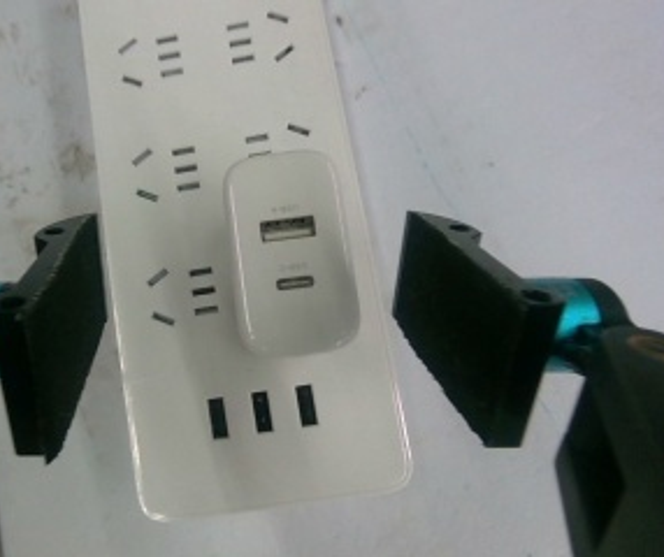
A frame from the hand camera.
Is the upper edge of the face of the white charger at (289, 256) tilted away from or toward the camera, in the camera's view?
Away.
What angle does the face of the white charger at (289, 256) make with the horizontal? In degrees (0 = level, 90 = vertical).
1°.
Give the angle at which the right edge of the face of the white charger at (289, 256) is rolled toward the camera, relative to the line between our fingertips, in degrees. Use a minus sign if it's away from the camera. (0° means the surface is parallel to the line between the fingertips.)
5
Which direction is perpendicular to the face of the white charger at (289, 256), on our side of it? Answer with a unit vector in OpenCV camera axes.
(0.15, -0.13, -0.98)
